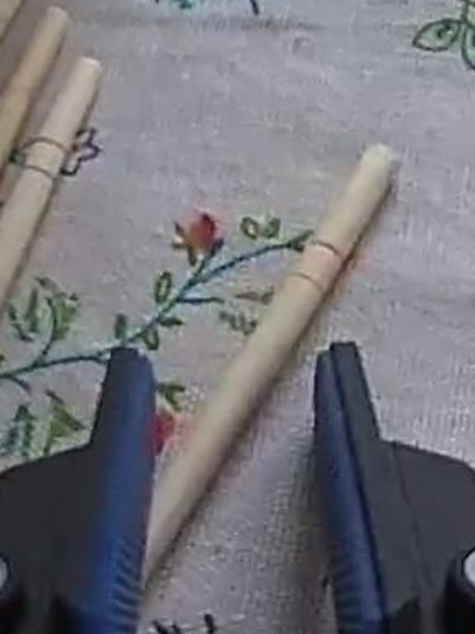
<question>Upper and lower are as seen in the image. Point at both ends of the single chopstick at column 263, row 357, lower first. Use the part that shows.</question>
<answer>column 132, row 562 and column 390, row 149</answer>
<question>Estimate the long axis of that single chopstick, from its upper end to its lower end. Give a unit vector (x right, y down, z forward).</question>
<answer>(-0.51, 0.79, -0.35)</answer>
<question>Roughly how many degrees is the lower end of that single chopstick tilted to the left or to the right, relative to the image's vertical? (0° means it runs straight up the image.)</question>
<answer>left by 32 degrees</answer>
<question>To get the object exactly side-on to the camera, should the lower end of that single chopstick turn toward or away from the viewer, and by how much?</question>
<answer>turn it away from the viewer by 20 degrees</answer>
